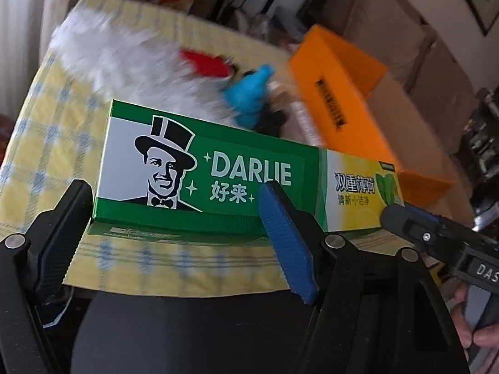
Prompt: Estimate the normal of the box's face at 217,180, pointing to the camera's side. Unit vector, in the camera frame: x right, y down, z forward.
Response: (0.55, -0.28, -0.79)

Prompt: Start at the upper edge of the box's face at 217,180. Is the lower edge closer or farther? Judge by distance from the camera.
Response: closer

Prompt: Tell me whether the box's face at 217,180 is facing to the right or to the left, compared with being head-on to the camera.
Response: right

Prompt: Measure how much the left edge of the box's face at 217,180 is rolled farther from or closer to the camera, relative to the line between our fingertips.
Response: closer by 19°

